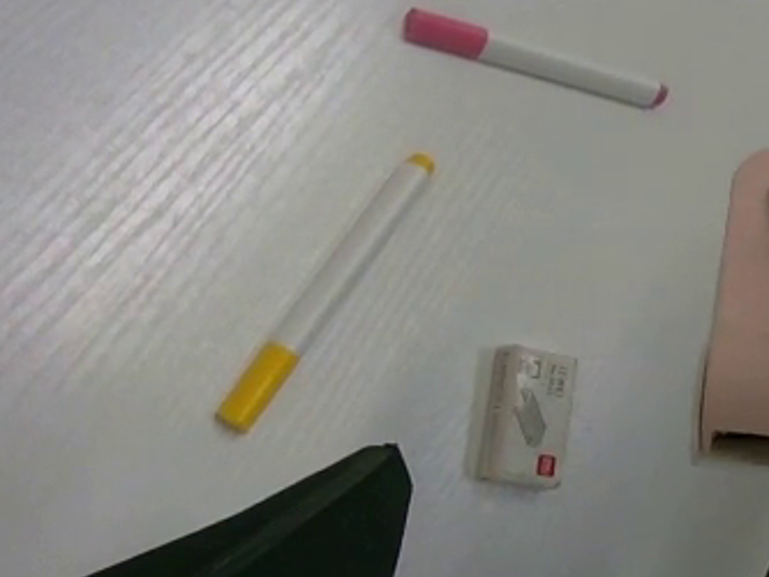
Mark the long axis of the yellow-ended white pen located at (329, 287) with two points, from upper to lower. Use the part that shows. (425, 155) and (228, 427)
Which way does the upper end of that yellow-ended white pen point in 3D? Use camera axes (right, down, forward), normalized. [0.52, -0.78, 0.34]
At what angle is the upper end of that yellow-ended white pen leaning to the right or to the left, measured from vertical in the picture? 36° right
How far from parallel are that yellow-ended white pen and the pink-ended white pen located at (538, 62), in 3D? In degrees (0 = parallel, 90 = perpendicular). 59°
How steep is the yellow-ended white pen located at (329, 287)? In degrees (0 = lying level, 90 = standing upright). 3°
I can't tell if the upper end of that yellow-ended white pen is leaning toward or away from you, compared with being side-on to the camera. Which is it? away
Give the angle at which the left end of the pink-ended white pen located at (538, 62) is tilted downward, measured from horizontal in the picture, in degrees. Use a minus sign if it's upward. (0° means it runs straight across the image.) -17
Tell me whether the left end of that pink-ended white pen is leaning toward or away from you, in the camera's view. toward
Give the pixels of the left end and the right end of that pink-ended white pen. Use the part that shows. (404, 23) and (665, 100)
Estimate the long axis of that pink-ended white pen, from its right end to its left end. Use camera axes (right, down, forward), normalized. [-0.94, -0.11, -0.32]
